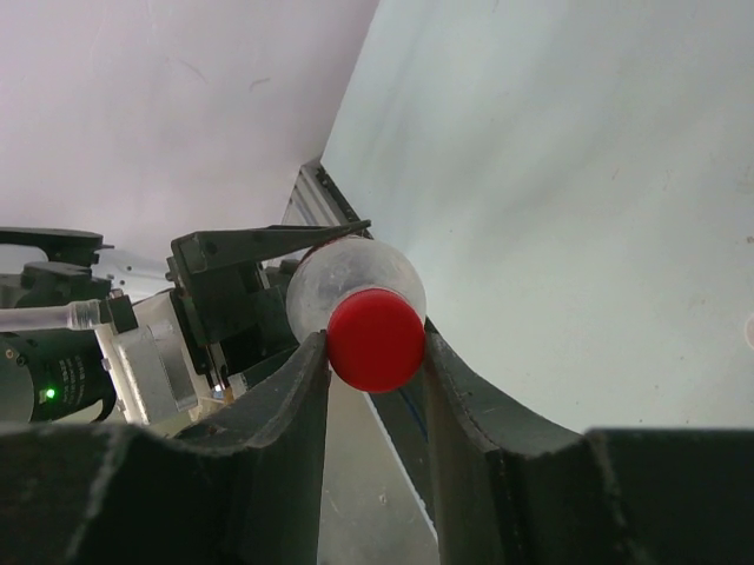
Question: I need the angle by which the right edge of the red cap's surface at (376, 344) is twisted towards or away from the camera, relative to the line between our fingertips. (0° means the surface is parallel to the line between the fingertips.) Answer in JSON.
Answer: {"direction": "away", "degrees": 3}

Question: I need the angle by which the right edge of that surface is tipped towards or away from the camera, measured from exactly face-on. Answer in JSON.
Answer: {"direction": "away", "degrees": 2}

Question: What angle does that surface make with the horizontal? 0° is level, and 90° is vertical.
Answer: 58 deg

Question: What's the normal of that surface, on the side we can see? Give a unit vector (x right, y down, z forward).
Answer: x=0.04, y=0.00, z=-1.00

